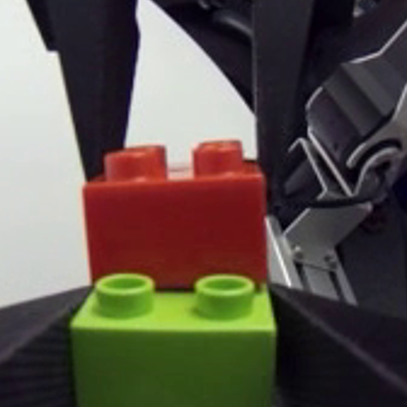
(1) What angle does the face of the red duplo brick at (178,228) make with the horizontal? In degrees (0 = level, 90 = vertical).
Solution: 71°
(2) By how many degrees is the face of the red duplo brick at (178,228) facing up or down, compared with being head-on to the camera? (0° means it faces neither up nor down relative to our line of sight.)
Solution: Down by 19°
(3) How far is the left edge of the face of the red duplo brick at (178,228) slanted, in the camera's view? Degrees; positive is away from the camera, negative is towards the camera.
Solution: 3
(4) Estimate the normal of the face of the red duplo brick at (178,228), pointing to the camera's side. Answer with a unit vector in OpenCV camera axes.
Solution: (0.00, 0.28, -0.96)
